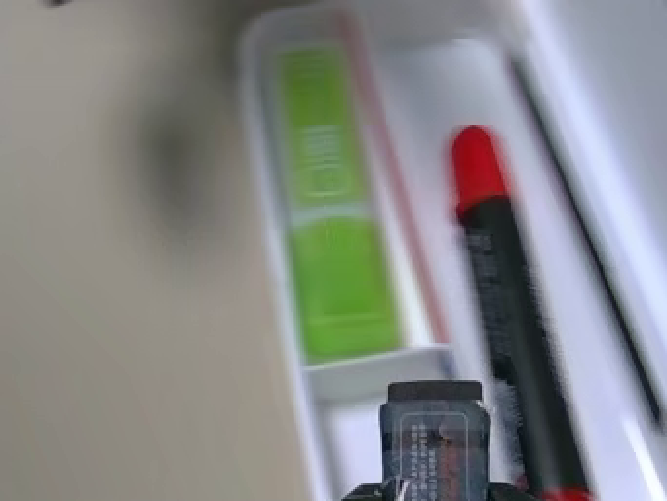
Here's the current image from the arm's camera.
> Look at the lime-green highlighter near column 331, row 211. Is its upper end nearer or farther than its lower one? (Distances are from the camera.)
Farther
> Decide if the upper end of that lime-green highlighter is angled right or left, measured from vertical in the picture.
Left
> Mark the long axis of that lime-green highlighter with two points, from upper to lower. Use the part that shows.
column 307, row 47 and column 352, row 357
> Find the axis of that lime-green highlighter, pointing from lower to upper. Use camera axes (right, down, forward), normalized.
(-0.11, -0.77, 0.62)
